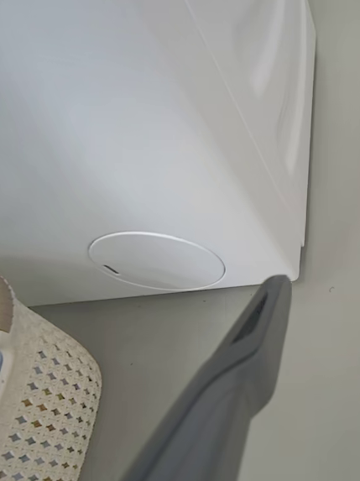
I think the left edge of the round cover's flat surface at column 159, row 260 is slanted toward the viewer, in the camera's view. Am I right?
no
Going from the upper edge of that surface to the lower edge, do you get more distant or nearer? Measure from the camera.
more distant
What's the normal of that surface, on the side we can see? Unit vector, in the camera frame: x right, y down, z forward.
(-0.18, 0.86, -0.48)
